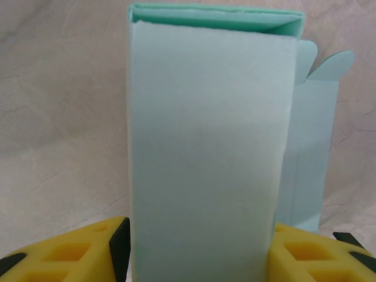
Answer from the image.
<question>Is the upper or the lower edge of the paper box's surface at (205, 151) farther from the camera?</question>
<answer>Lower</answer>
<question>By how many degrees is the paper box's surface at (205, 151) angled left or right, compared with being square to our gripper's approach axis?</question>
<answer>2° right</answer>
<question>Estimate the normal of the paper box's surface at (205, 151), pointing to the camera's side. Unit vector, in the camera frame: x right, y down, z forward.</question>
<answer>x=0.05, y=0.19, z=-0.98</answer>
